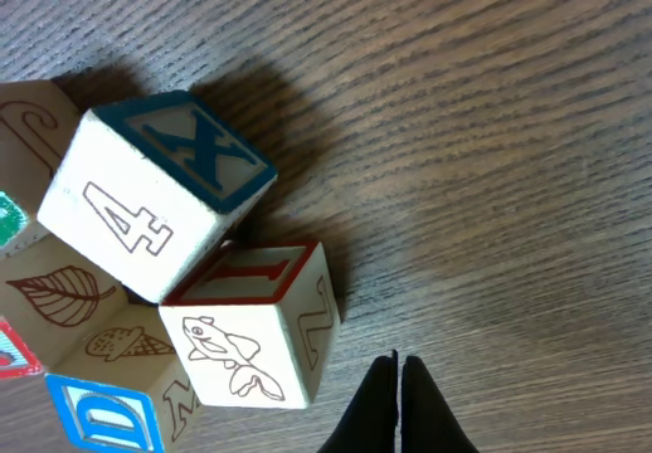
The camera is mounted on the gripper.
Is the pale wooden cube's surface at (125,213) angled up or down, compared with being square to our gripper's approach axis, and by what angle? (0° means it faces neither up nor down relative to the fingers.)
0°
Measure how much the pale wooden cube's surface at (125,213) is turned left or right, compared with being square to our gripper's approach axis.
left by 6°
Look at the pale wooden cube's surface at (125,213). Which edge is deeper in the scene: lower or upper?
lower
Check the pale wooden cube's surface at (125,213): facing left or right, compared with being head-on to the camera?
left
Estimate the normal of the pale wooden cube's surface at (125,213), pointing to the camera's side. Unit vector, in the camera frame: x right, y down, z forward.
x=-0.27, y=0.42, z=-0.87
